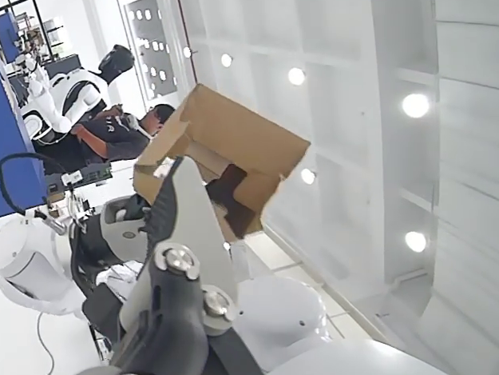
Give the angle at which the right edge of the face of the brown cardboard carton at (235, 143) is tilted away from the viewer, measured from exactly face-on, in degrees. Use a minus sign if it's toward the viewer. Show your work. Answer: Normal (right, down, forward): (0.14, -0.12, -0.98)
Result: 6
